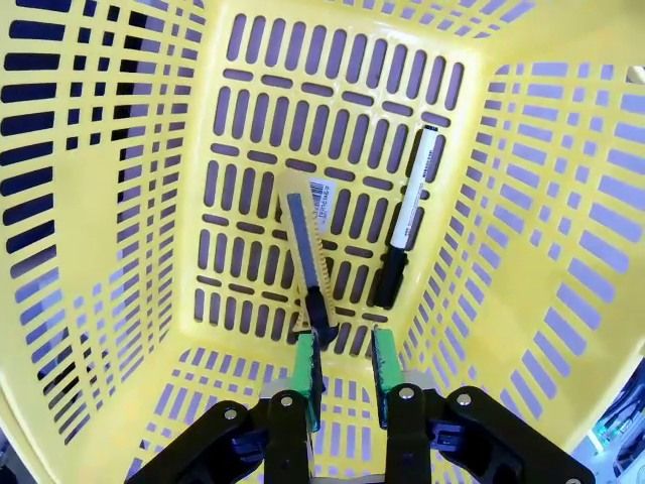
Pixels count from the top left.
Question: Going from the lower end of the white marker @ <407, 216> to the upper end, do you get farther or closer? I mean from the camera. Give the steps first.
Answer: Ends: upper <431, 126>; lower <381, 306>
Axis, lower to upper (right, down, forward): (0.20, -0.92, -0.34)
Result: closer

